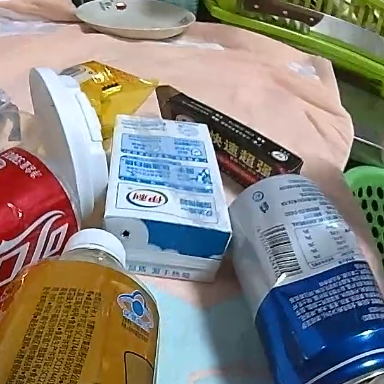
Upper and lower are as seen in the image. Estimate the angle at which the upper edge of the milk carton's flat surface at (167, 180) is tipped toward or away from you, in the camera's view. Away by 53 degrees
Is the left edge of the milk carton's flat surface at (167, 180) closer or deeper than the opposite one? Closer
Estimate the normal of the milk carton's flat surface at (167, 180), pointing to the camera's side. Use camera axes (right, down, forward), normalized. x=0.22, y=-0.77, z=-0.60
